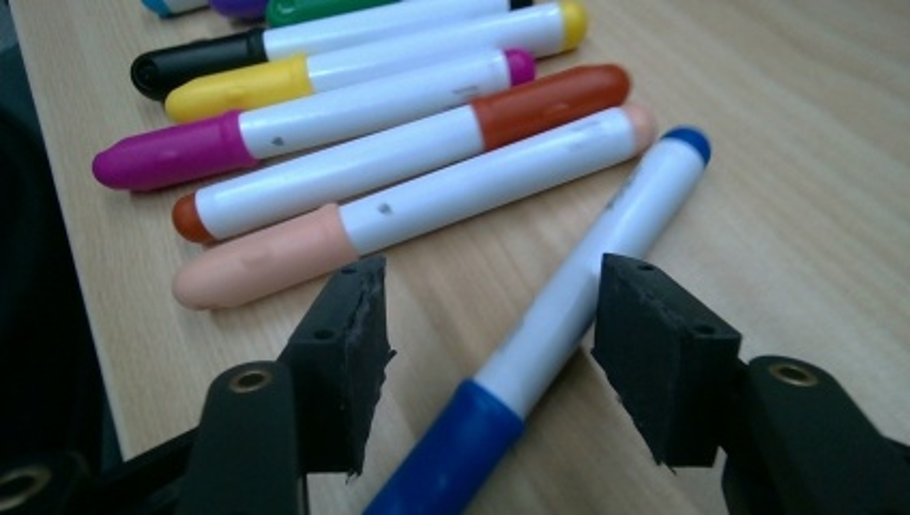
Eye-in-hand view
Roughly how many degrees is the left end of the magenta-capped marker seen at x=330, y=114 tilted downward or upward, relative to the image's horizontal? down by 15°
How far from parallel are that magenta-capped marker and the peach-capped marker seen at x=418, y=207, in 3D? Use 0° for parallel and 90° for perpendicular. 6°
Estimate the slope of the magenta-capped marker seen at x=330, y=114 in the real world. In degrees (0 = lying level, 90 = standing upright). 0°
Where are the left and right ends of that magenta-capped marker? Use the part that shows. x=96, y=177 and x=533, y=61
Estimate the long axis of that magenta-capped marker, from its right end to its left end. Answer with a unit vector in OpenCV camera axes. [-0.96, 0.27, -0.04]
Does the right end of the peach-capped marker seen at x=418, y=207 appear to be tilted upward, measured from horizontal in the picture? yes
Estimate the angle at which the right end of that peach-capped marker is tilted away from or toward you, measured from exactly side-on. away by 4°
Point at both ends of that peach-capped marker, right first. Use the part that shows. x=652, y=120 and x=175, y=297
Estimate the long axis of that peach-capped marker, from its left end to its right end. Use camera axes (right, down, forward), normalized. [0.93, -0.36, 0.09]
